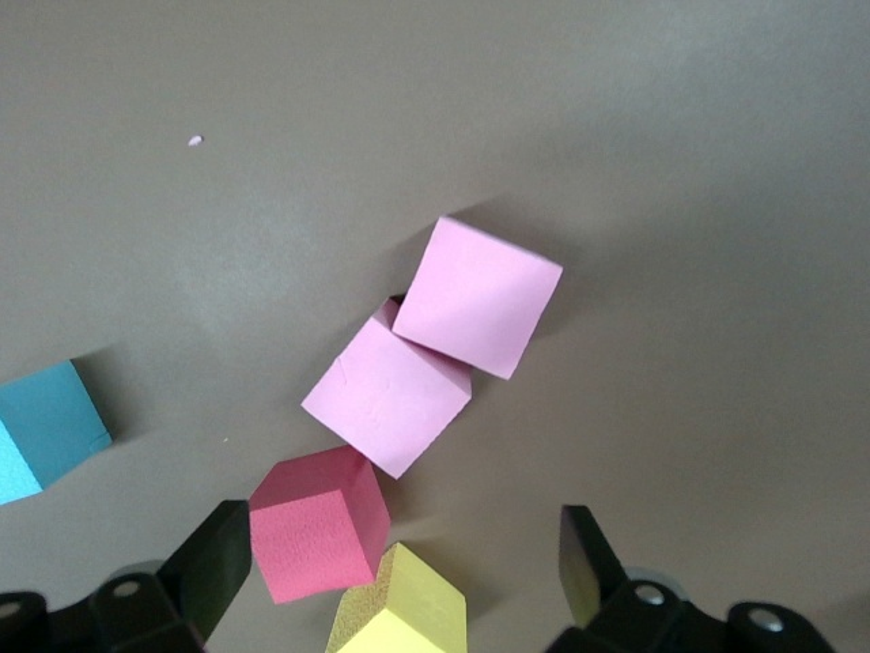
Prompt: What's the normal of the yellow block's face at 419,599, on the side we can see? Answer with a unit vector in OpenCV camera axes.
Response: (0.65, -0.73, -0.22)

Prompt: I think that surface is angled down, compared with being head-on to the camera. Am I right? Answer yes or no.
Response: No

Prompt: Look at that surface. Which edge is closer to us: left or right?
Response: Left

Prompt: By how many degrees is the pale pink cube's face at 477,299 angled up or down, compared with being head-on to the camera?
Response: 11° down

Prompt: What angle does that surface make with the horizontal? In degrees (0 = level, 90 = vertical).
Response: 0°

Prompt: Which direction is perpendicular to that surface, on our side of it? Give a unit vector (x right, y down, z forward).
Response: (-0.05, 0.23, -0.97)

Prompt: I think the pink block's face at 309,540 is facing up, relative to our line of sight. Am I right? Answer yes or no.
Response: No

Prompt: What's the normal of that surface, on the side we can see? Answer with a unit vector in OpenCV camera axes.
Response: (-0.05, 0.22, -0.97)

